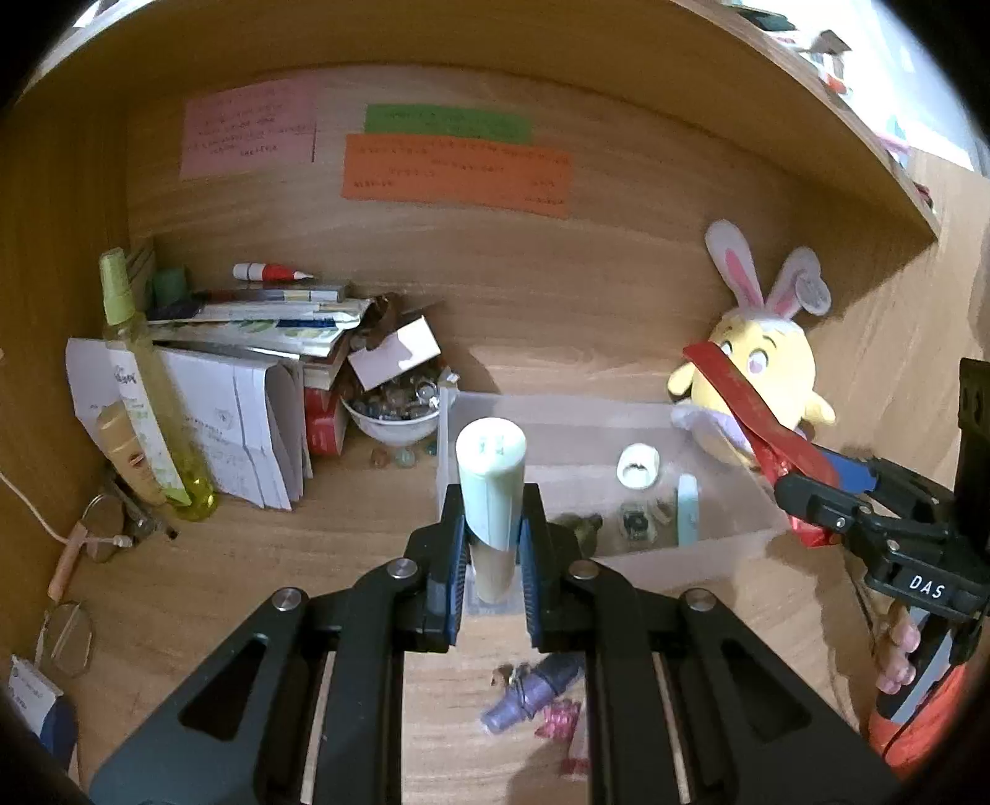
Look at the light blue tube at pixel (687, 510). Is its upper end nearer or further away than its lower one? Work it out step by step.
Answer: Ends: upper (688, 473); lower (686, 546)
Axis, lower to upper (right, down, forward): (0.26, -0.77, 0.59)
Result: Further away
